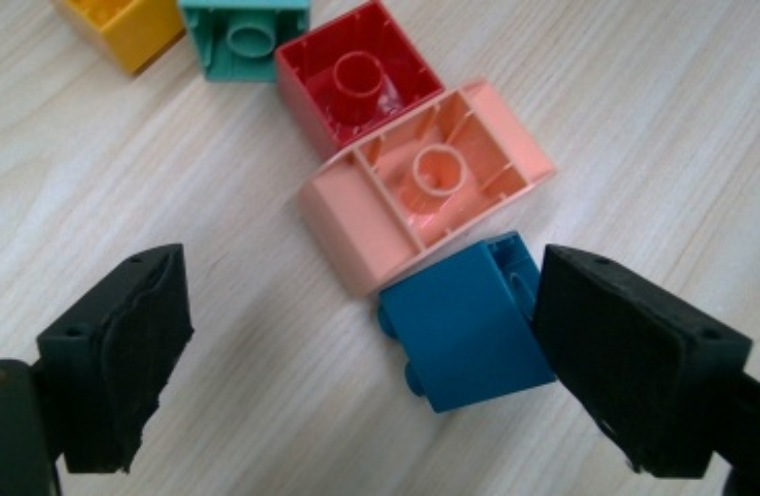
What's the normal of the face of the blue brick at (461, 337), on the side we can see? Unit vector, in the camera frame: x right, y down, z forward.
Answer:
(-0.41, 0.07, -0.91)
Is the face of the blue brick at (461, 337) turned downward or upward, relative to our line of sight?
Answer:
downward
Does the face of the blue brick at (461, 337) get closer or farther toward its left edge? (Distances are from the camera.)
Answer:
farther
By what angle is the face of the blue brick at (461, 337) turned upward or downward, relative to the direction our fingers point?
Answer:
13 degrees upward
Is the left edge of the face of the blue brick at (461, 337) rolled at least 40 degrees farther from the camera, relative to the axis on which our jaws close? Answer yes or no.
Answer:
no
